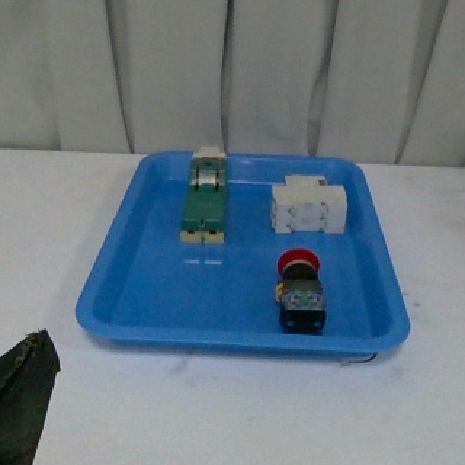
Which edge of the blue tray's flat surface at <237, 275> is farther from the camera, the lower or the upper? Upper.
